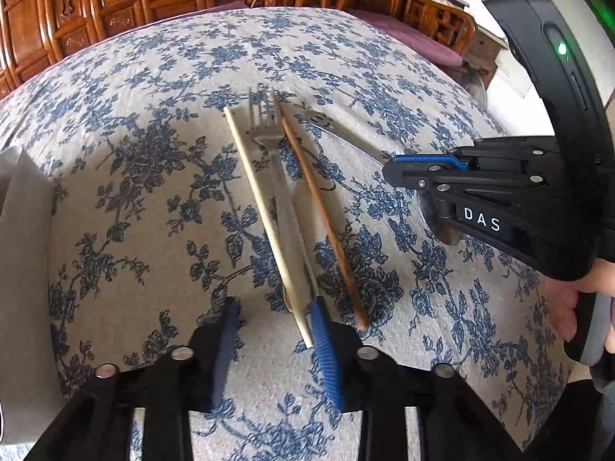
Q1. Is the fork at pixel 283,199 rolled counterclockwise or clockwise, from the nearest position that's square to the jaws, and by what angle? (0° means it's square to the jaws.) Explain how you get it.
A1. Ends: upper 257,85; lower 308,314
Axis, lower to upper (right, down, forward): (-0.22, -0.86, 0.46)
Fingers: (-0.13, -0.23, 0.96)
Result: 13 degrees counterclockwise

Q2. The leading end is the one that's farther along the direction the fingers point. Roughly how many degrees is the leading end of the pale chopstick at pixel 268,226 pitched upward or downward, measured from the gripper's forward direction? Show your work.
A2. Ends: upper 227,106; lower 310,347
Axis, lower to upper (right, down, forward): (-0.35, -0.84, 0.42)
Fingers: (-0.13, -0.23, 0.96)
Result: 48 degrees upward

